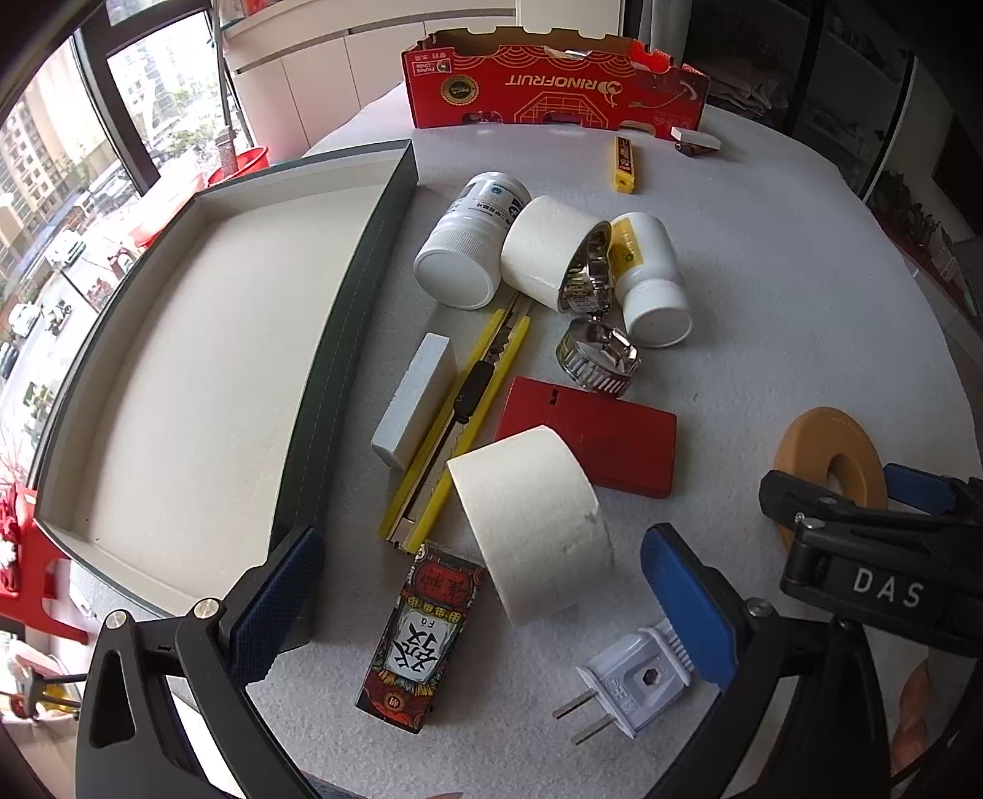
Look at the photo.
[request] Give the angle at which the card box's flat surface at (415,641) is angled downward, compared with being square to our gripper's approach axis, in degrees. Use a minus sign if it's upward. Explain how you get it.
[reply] Normal (right, down, forward): (-0.02, -0.49, -0.87)
Fingers: (-0.03, -0.21, 0.98)
Result: -42
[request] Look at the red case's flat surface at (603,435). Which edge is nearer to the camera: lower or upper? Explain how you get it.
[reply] Normal (right, down, forward): (-0.04, -0.45, -0.89)
Result: Lower
